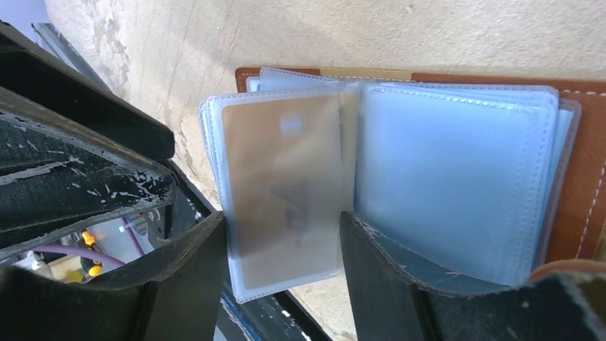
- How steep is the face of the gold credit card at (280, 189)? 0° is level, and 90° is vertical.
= 63°
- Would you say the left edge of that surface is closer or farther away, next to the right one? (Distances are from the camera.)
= closer
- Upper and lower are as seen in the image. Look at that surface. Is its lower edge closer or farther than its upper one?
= farther
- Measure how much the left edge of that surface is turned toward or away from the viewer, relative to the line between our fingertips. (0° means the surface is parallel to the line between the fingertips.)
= toward by 18°
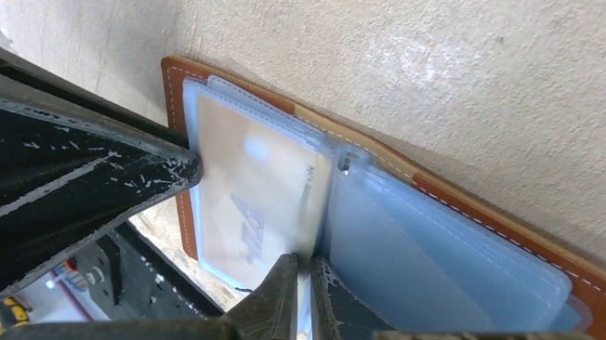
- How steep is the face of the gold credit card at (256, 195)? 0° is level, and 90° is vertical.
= 3°
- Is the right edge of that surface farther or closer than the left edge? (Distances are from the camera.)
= closer
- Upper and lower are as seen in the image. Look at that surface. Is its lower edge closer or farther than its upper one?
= farther
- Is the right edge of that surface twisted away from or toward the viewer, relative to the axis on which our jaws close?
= toward
